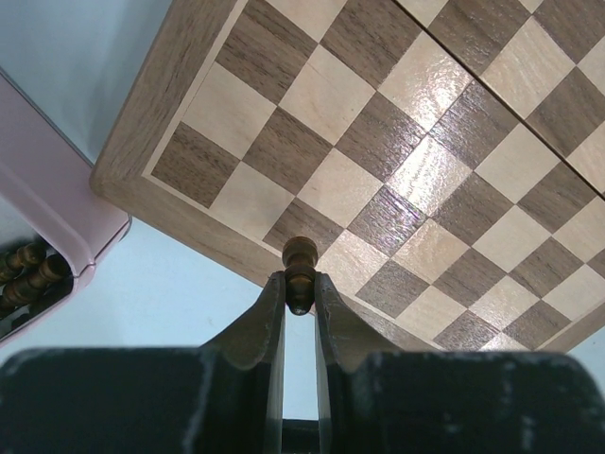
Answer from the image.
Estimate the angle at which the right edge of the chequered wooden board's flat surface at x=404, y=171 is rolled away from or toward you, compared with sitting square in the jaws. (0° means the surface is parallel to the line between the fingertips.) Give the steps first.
Normal (right, down, forward): x=0.02, y=0.46, z=-0.89
Line between the fingertips: x=1.00, y=-0.01, z=-0.01
Result: 2° away

